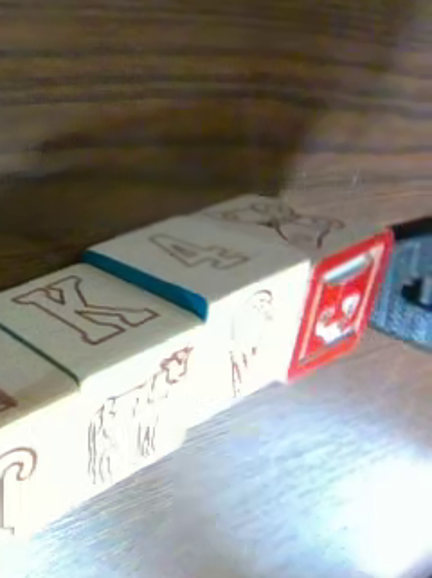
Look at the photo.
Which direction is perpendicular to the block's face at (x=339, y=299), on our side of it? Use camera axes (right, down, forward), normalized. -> (0.81, 0.35, -0.48)
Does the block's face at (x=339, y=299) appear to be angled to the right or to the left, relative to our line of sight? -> right
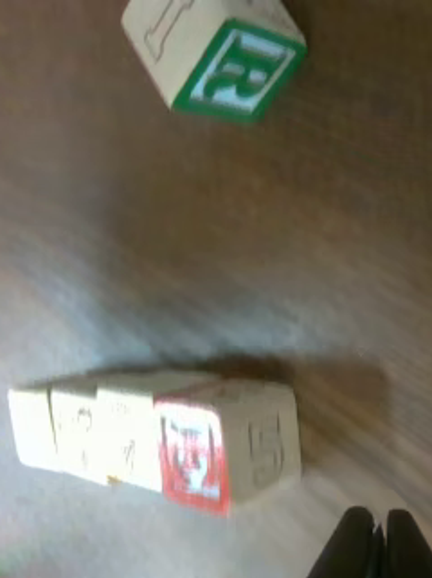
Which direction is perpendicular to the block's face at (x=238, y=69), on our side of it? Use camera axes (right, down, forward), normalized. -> (0.44, 0.80, -0.41)
